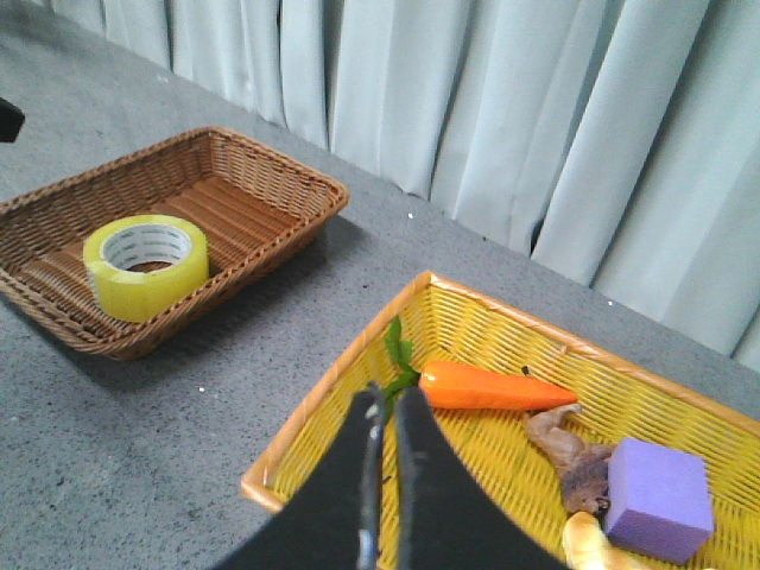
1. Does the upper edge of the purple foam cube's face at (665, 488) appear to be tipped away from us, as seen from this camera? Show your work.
Normal (right, down, forward): x=0.05, y=-0.72, z=-0.69
Result: Yes
